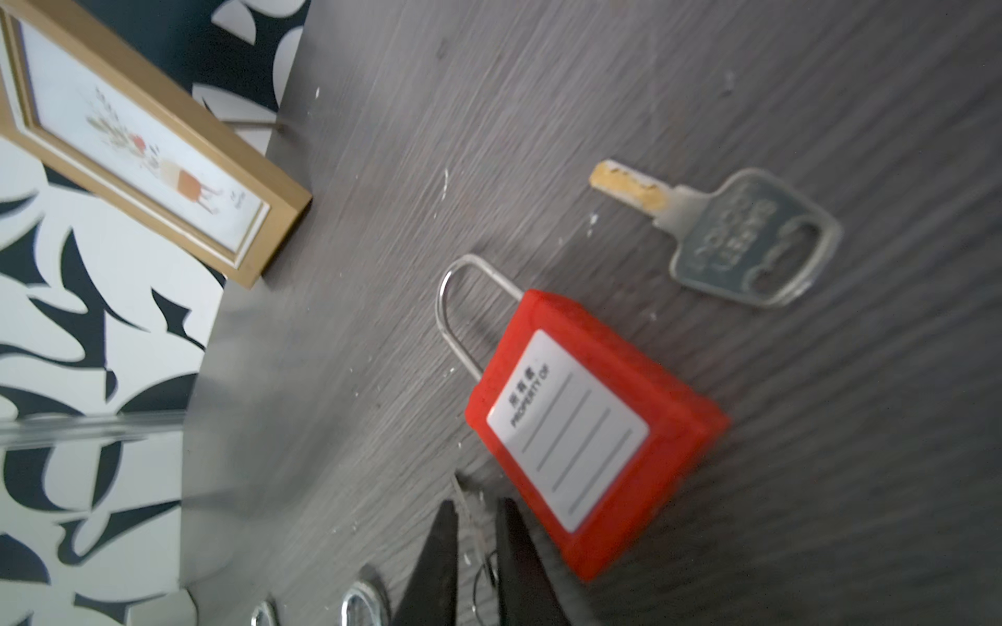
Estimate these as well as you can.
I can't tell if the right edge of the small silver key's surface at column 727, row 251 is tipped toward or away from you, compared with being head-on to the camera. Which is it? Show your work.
Normal (right, down, forward): [-0.65, -0.10, -0.75]
Result: toward

